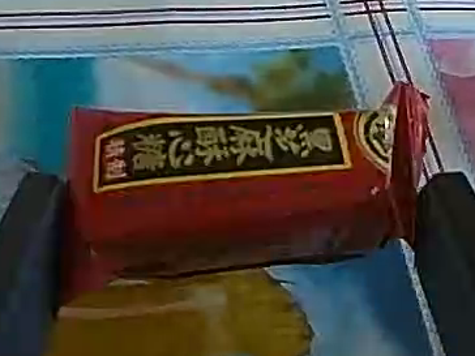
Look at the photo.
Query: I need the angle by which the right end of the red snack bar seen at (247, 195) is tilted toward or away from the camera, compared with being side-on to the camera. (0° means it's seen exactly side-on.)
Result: away from the camera by 7 deg
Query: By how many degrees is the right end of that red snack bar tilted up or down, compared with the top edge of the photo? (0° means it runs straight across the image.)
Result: up by 4 deg
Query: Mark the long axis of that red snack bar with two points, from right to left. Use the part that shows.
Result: (435, 177) and (58, 204)
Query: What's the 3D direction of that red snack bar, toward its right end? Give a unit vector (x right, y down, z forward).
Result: x=0.99, y=-0.07, z=0.11
